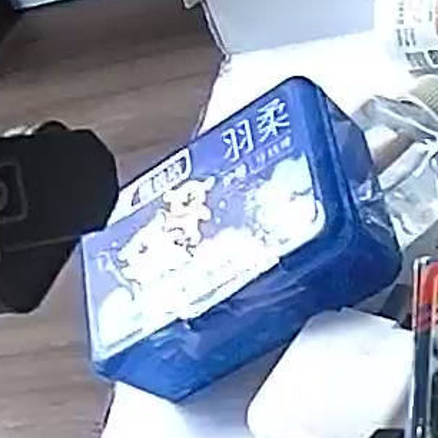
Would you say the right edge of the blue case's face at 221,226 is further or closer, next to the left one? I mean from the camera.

Closer.

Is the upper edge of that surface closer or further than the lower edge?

Further.

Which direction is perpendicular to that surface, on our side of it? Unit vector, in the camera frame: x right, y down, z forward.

x=-0.60, y=-0.38, z=-0.70

